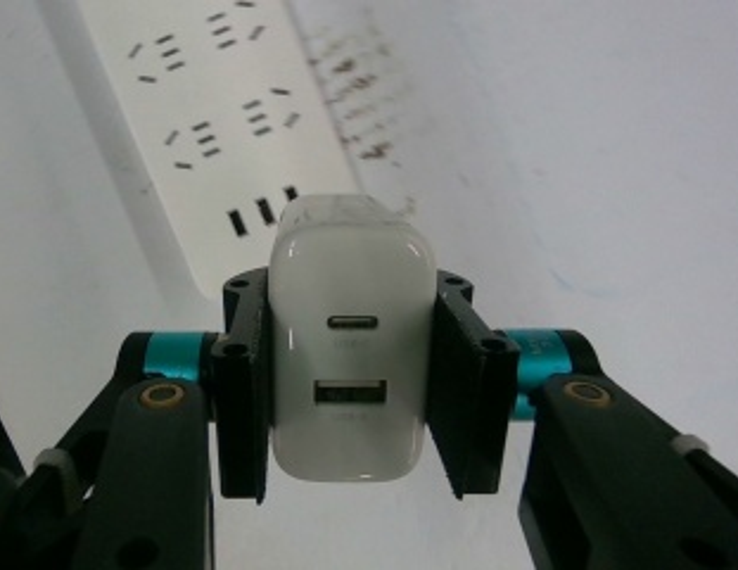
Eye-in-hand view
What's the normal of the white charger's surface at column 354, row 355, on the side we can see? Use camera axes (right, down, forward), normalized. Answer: x=0.13, y=0.26, z=-0.96
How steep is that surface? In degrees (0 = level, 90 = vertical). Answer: 10°
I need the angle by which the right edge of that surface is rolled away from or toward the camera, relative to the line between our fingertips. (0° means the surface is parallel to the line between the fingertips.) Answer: toward by 1°
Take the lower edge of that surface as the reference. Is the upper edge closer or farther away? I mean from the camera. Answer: closer
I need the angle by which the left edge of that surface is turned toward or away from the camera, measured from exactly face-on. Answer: toward by 6°
